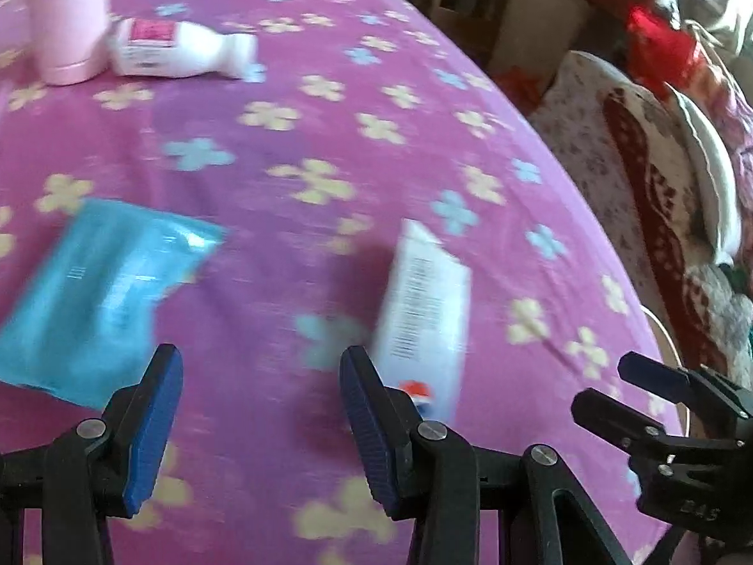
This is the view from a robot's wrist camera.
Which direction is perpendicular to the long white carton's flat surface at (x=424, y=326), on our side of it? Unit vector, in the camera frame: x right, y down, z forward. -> x=0.40, y=-0.47, z=-0.79
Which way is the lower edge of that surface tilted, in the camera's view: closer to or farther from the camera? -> closer
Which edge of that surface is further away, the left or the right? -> right
